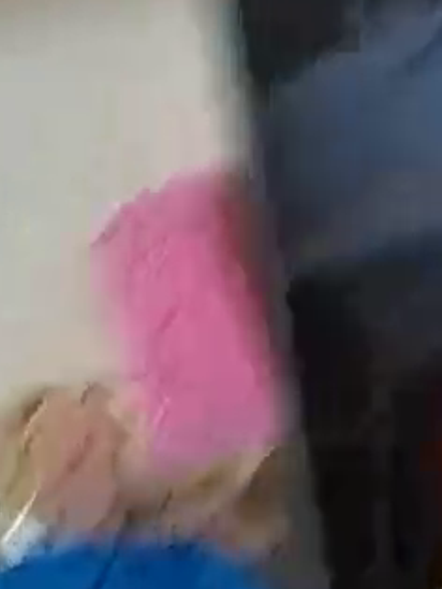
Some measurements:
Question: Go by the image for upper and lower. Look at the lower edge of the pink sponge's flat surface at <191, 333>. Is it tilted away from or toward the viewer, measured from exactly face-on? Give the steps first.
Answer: Normal (right, down, forward): x=-0.16, y=0.23, z=-0.96
Result: away

